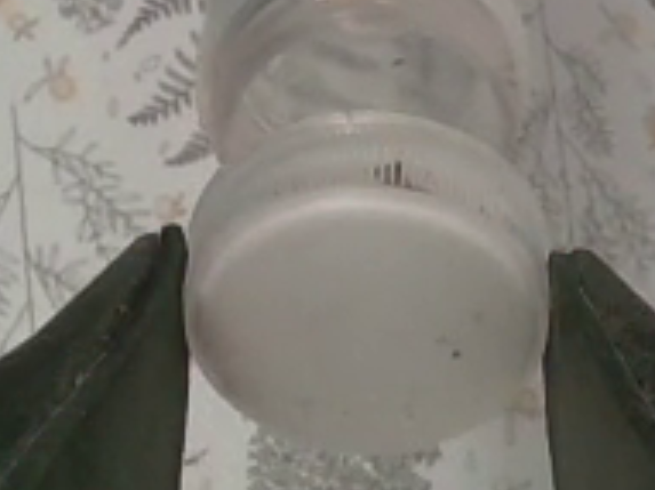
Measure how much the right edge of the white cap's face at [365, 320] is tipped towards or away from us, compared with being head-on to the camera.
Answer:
2 degrees towards us
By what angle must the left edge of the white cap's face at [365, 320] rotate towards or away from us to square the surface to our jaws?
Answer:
turn it 1 degree towards us
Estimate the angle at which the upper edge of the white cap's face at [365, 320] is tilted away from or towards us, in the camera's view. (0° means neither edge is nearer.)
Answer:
36 degrees towards us
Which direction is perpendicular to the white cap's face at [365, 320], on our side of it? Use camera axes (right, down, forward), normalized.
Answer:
[-0.06, 0.54, -0.84]
